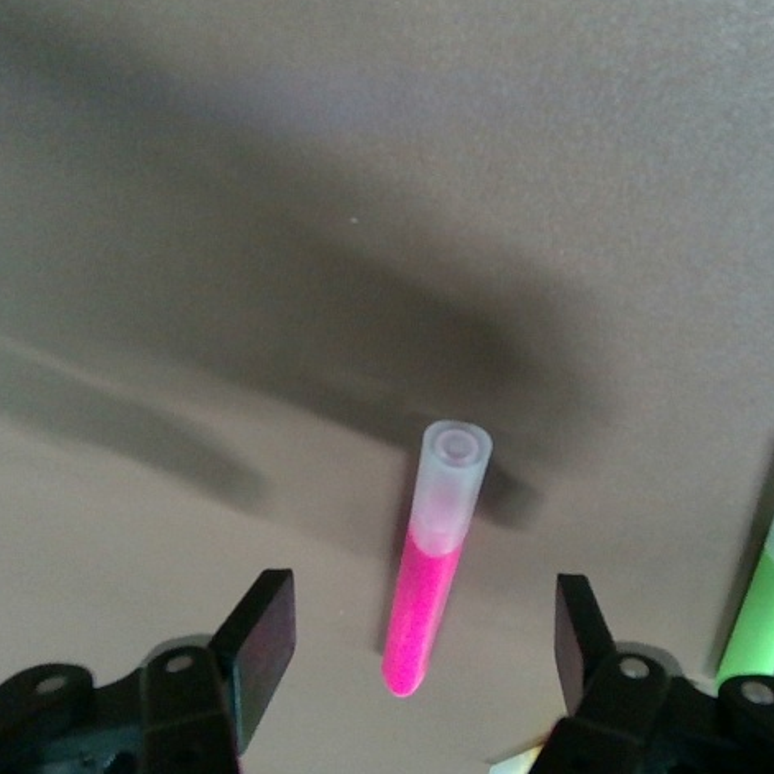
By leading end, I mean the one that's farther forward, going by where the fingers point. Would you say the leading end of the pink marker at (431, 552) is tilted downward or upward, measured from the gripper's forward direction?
Down

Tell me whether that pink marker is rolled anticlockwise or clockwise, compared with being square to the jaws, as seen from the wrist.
Clockwise

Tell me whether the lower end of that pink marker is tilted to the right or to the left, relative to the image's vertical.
Left

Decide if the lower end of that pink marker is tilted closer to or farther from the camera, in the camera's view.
Farther

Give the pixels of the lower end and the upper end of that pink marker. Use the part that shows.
(397, 695) and (462, 422)

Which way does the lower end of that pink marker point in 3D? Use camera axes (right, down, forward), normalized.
[-0.09, 0.73, 0.67]

